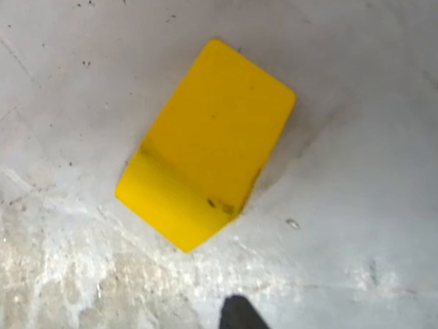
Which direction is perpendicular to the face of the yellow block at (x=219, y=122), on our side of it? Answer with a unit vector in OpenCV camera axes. (0.28, -0.38, -0.88)
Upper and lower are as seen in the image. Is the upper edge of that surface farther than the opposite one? yes
